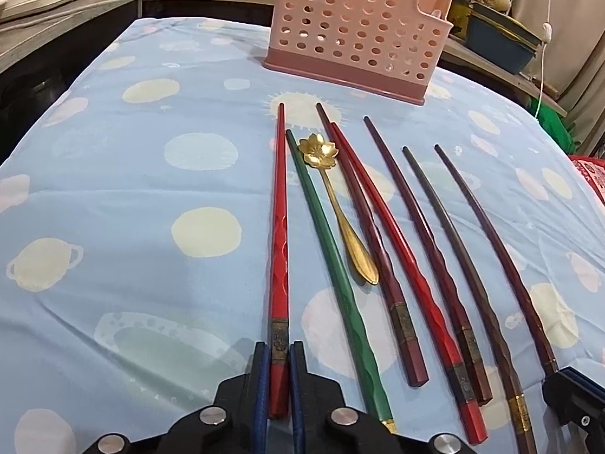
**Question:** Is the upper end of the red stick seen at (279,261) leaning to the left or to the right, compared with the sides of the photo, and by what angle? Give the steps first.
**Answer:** Ends: upper (280,103); lower (279,418)
Result: 0 degrees

